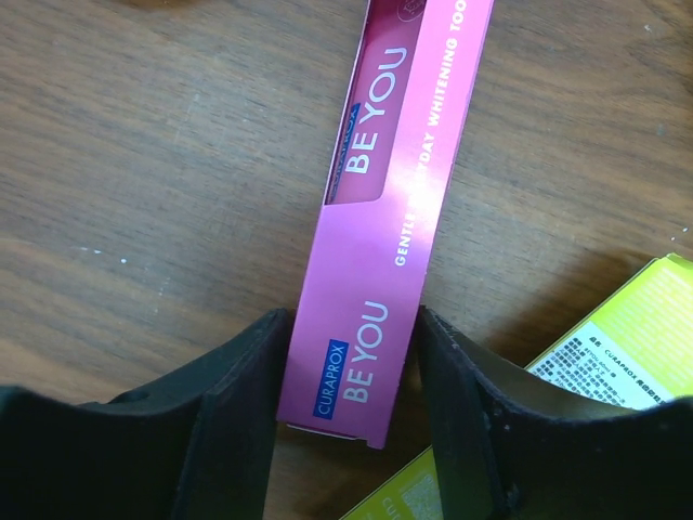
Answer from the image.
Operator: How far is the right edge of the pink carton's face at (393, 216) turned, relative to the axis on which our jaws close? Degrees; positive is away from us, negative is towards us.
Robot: -6
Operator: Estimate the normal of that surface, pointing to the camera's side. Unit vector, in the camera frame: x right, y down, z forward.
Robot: x=-0.12, y=0.03, z=-0.99
